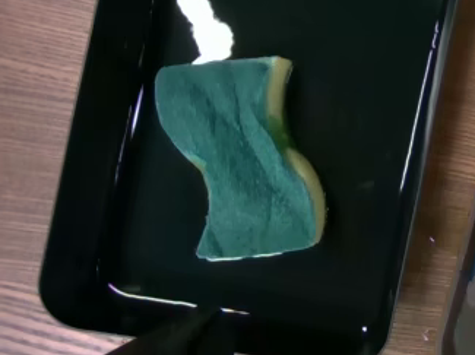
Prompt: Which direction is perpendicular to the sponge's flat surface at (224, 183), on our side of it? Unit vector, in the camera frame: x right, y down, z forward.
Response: (-0.33, 0.07, -0.94)

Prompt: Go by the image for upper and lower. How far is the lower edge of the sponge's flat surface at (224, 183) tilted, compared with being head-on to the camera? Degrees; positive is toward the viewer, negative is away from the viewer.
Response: -5

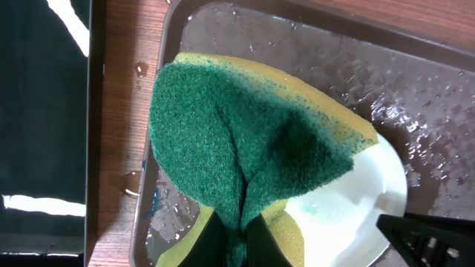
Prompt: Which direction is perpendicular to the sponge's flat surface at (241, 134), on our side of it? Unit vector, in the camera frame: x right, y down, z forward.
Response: (-0.09, -0.15, -0.98)

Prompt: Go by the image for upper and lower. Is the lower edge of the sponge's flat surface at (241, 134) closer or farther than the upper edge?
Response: Closer.

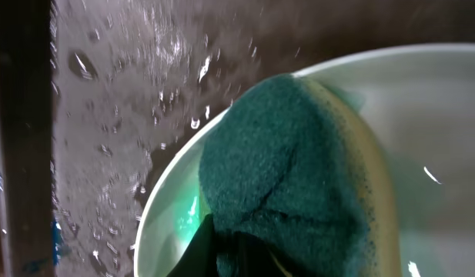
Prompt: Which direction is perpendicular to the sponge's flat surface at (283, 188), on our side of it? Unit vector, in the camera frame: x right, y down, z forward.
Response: (-0.03, -0.04, -1.00)

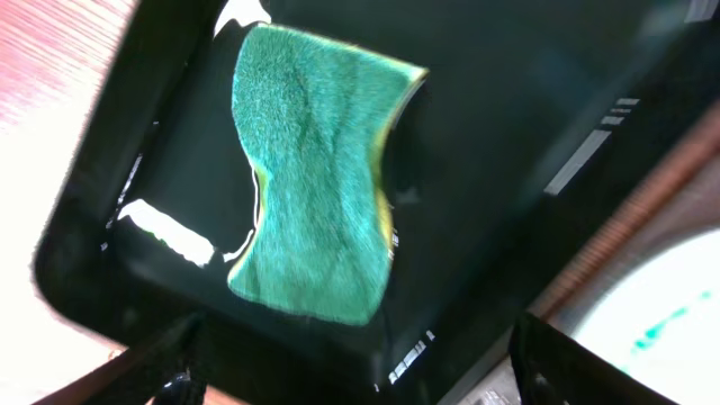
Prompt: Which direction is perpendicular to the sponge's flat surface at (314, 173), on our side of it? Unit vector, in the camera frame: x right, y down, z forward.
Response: (0.01, 0.34, -0.94)

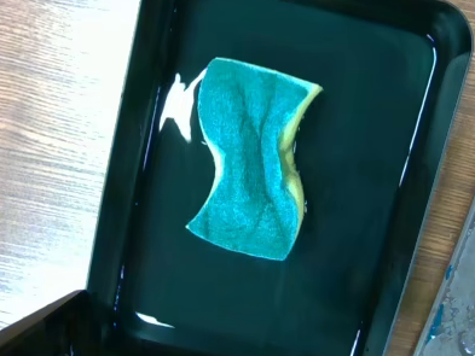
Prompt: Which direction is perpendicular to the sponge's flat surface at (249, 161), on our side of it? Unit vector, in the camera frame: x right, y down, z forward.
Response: (-0.17, 0.15, -0.98)

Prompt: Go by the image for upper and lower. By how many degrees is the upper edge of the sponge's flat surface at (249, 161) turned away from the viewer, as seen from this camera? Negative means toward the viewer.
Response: -6

